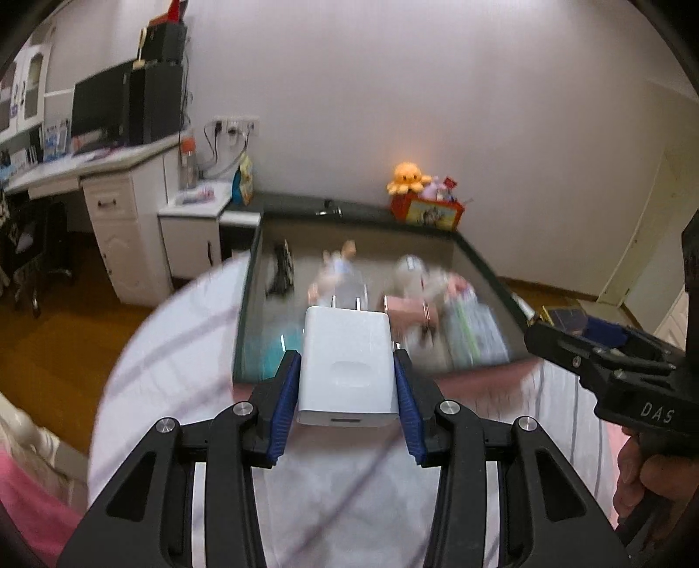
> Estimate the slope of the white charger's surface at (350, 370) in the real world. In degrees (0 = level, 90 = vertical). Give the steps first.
Normal (right, down, forward): (0.12, -0.63, -0.77)
Up: (0.19, -0.76, -0.61)
Result: 12°
